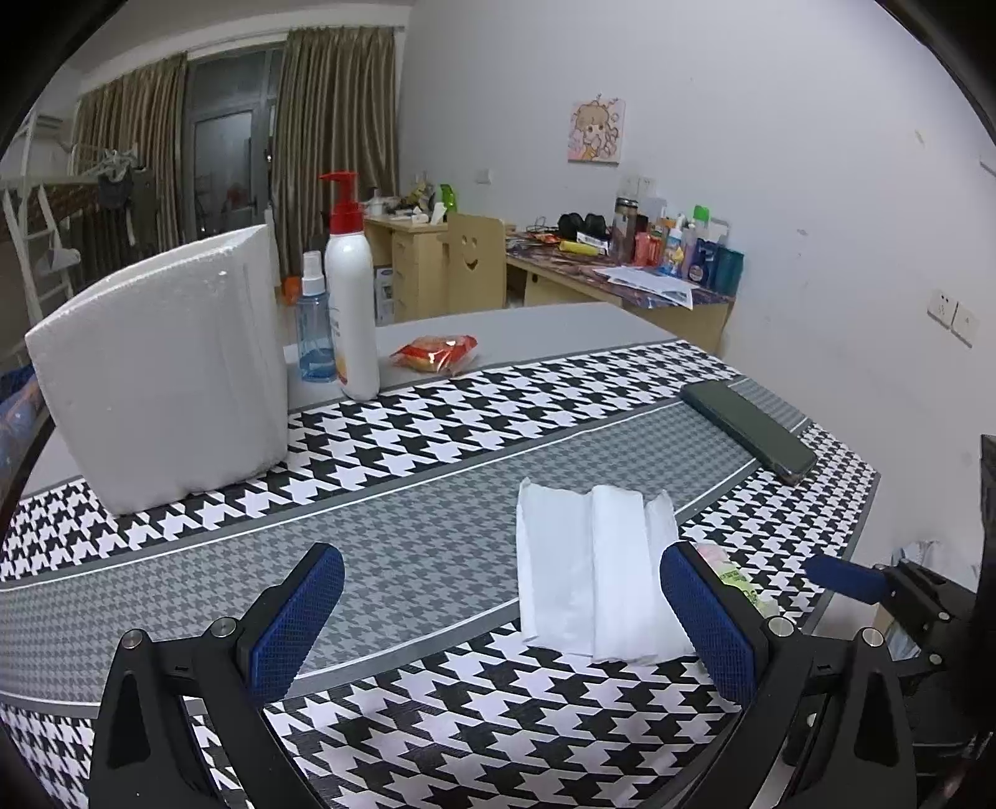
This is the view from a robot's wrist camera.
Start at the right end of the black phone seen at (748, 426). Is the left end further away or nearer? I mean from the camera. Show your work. Ends: left (686, 380); right (807, 475)
Axis, right to left (right, down, forward): x=-0.45, y=-0.51, z=0.73
Result: further away
